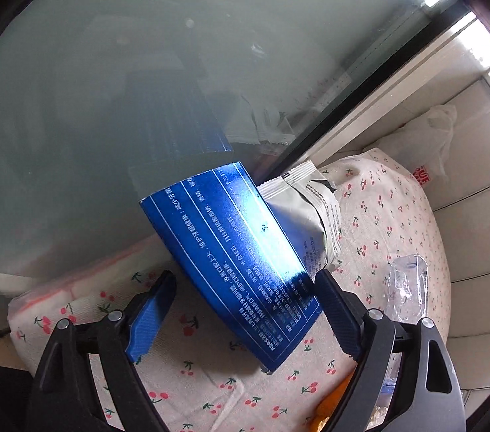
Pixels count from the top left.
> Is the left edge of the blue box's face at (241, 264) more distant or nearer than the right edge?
nearer
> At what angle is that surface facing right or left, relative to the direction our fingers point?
right by 30 deg
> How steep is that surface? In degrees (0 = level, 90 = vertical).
9 deg
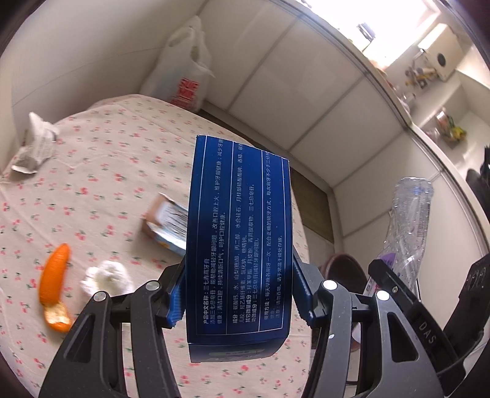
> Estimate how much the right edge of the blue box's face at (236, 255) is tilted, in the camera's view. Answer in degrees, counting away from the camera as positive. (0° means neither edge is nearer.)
13
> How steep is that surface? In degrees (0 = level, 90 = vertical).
28 deg
